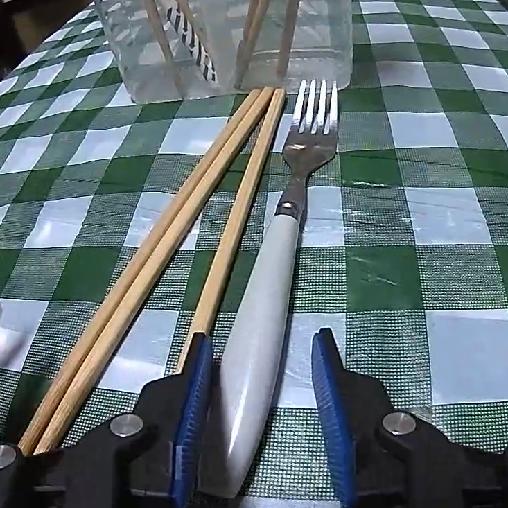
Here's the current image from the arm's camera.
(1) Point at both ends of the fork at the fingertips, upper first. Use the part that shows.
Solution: (322, 80) and (214, 495)
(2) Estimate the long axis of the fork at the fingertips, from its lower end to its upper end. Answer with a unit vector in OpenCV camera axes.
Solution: x=0.23, y=-0.75, z=0.62
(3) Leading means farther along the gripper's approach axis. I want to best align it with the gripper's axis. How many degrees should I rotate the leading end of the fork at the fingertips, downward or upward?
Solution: turn it 34 deg down
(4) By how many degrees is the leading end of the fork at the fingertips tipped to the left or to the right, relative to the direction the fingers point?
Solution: 15 deg right
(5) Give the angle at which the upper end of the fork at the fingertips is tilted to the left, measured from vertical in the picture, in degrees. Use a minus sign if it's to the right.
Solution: -15
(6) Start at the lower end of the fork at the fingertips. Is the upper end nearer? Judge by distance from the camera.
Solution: no
